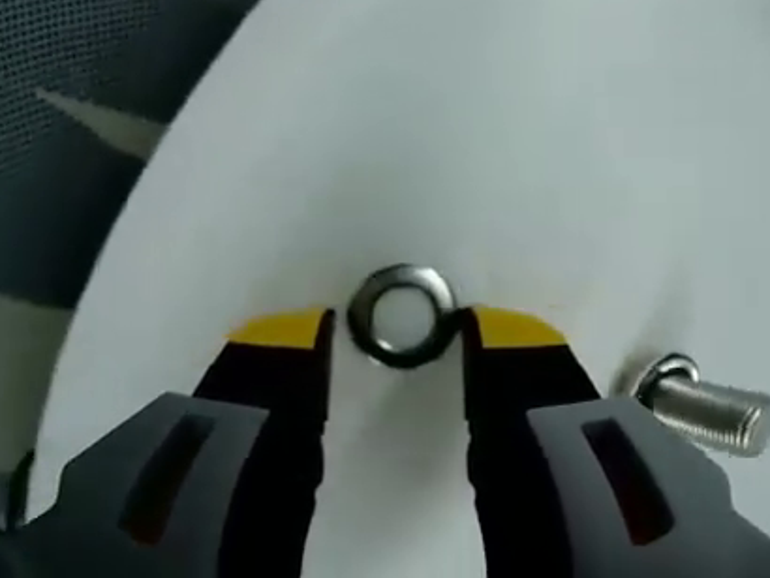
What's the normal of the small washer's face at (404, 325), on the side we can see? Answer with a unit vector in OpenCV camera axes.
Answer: x=-0.02, y=0.01, z=-1.00
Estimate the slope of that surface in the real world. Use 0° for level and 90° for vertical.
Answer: 1 deg
